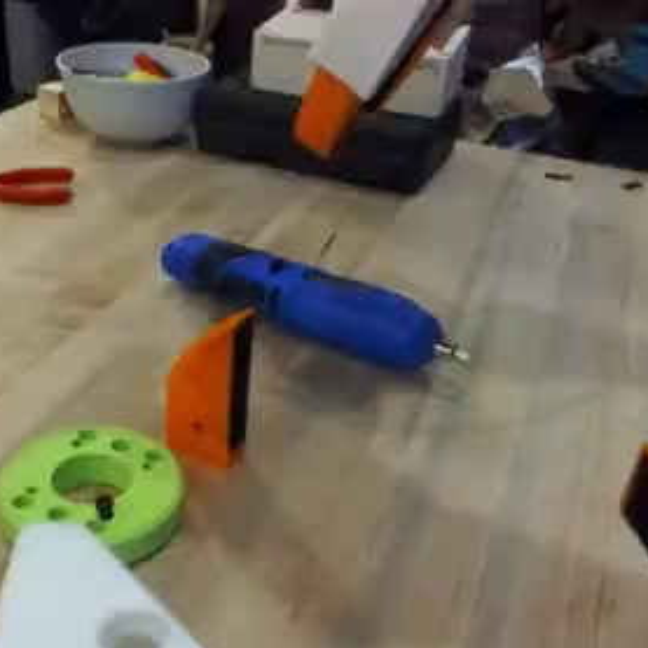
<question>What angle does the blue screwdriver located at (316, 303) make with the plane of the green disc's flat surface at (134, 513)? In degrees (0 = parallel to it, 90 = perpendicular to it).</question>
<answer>0 degrees</answer>
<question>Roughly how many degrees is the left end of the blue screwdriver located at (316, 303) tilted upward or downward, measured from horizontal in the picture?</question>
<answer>22 degrees up</answer>
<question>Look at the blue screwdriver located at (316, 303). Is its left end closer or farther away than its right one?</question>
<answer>farther away</answer>
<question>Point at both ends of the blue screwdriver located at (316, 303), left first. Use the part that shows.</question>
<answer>(166, 243) and (467, 364)</answer>
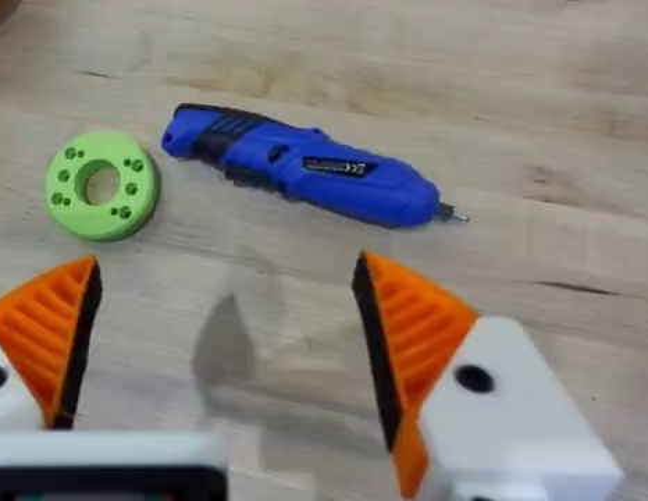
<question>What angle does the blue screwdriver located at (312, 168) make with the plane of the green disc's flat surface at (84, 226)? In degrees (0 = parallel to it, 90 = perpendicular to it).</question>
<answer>2 degrees</answer>
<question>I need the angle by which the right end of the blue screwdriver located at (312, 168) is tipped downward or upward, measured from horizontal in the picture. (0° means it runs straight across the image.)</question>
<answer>19 degrees down</answer>
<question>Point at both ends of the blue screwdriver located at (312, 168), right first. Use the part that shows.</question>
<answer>(467, 221) and (169, 118)</answer>
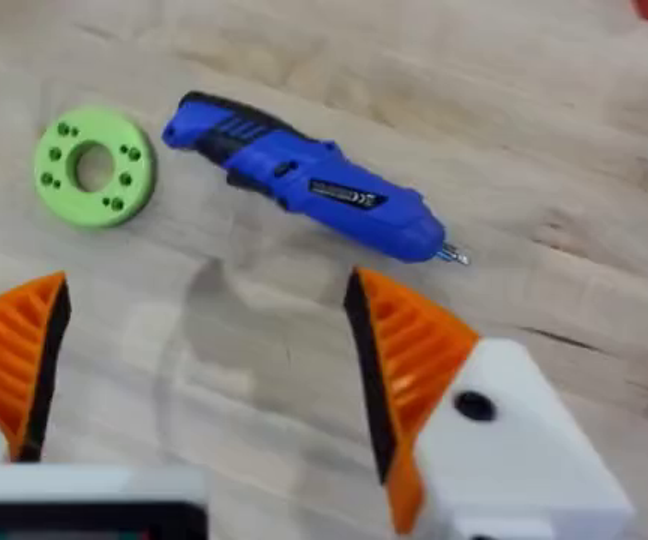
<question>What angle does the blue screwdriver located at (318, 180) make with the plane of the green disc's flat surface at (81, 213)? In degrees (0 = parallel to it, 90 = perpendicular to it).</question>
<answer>2 degrees</answer>
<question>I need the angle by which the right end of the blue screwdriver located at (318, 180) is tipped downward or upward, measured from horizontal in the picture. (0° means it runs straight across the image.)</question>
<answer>29 degrees down</answer>
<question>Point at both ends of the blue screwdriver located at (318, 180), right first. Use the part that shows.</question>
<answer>(468, 263) and (177, 104)</answer>
